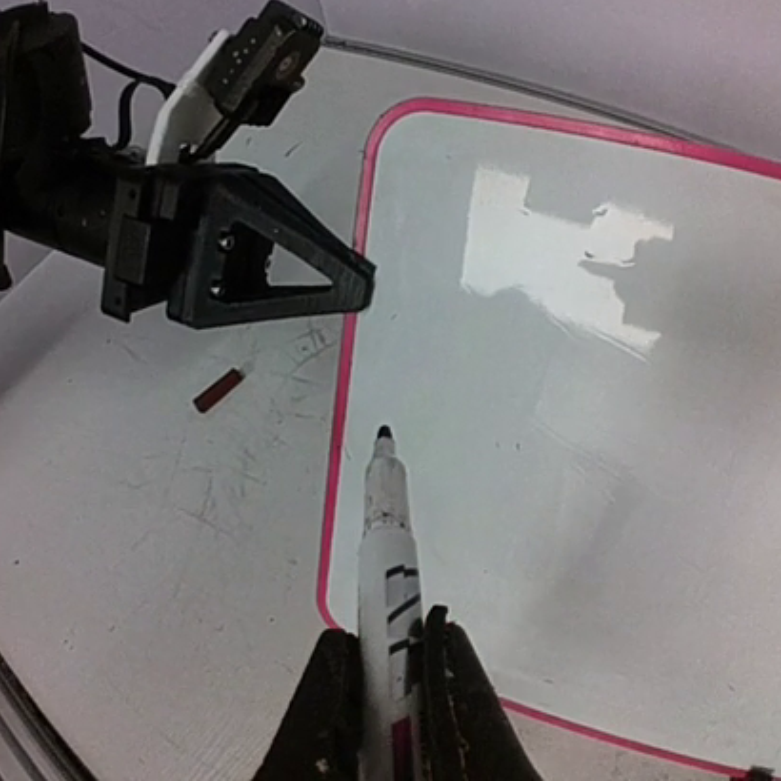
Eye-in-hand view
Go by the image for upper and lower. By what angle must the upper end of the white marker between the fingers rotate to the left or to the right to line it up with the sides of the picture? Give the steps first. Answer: Ends: upper x=383, y=427; lower x=394, y=780
Result: Turn it to the right by 2 deg
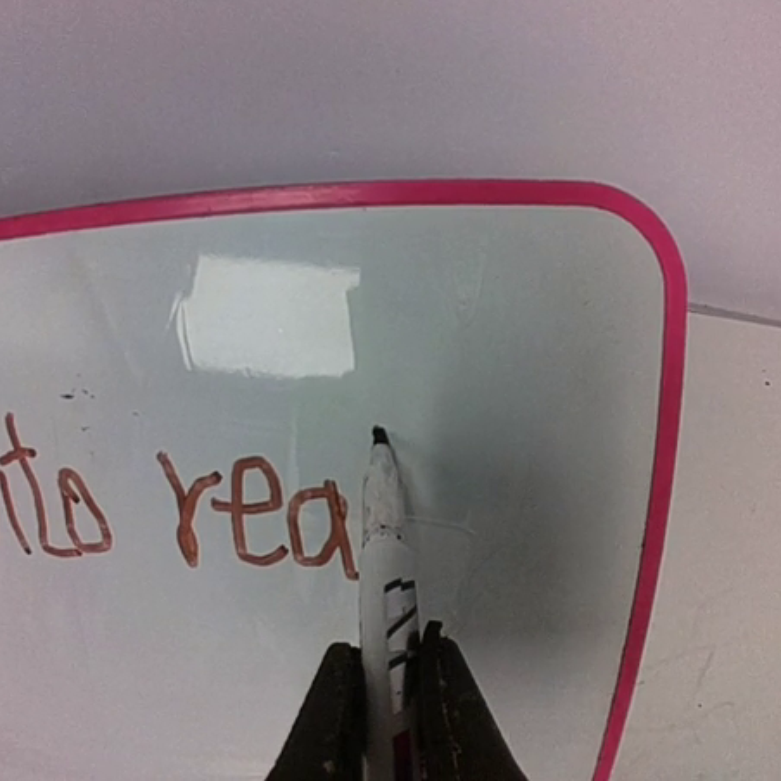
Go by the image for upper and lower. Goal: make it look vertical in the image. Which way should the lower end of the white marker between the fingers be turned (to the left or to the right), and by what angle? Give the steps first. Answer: Ends: lower x=397, y=780; upper x=378, y=427
Result: Turn it to the left by 3 deg
